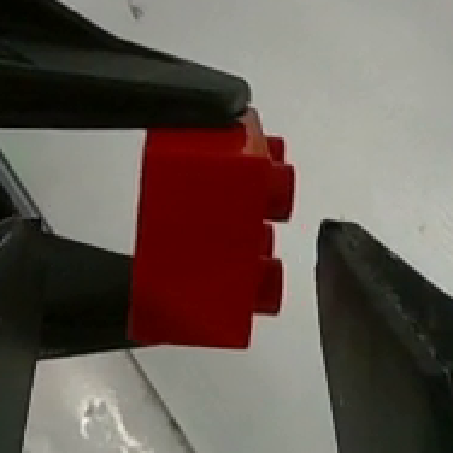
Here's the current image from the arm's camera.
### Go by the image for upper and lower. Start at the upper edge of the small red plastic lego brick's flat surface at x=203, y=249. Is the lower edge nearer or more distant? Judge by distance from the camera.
more distant

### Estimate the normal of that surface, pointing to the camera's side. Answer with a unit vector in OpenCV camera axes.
(0.01, 0.27, -0.96)

